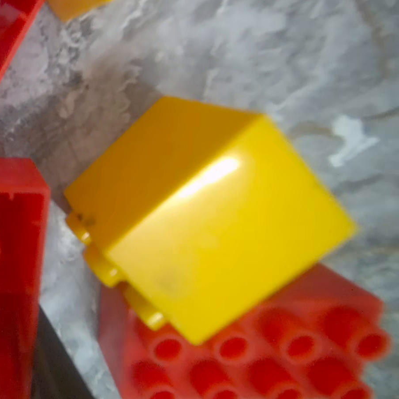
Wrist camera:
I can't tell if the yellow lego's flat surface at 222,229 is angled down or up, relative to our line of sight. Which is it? Down.
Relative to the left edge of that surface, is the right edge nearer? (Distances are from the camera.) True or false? False.
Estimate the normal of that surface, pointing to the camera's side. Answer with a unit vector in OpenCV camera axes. (0.54, 0.39, -0.75)
